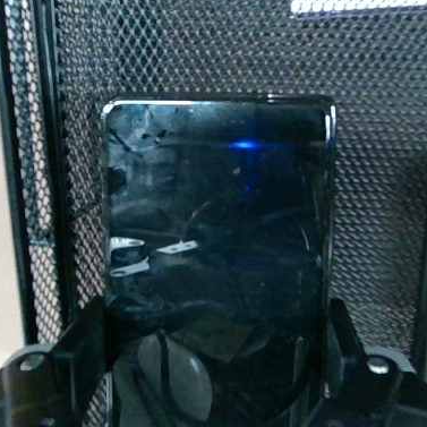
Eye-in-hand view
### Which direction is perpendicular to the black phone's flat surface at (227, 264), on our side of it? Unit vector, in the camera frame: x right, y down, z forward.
(-0.15, 0.22, -0.96)

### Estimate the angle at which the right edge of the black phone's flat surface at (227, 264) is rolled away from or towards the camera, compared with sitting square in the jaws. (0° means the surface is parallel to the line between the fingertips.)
5 degrees towards the camera

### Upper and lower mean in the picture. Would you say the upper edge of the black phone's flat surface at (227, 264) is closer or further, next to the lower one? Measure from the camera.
closer

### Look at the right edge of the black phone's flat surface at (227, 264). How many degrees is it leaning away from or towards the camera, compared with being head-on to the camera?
7 degrees towards the camera

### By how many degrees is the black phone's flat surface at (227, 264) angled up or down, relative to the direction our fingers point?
1 degree up

